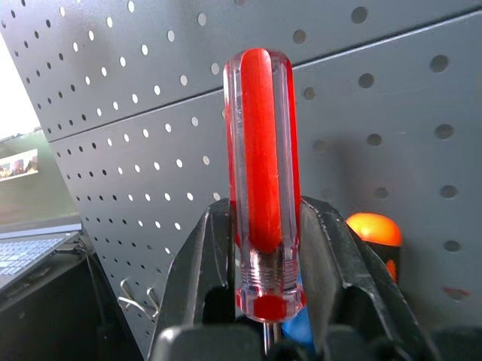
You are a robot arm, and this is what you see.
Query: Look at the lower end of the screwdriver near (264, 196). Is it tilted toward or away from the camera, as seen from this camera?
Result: away
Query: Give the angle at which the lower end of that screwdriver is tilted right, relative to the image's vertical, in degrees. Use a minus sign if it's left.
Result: 4
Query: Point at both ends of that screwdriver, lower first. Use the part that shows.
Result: (276, 352) and (252, 49)
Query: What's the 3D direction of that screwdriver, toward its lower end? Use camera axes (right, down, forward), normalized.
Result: (0.08, 0.99, 0.07)
